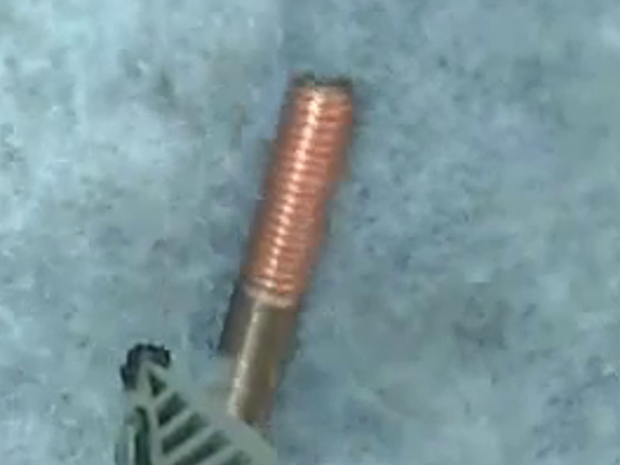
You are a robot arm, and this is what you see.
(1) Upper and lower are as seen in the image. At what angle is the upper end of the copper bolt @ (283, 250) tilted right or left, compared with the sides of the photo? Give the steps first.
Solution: Ends: upper (329, 78); lower (238, 419)
Result: right by 15 degrees
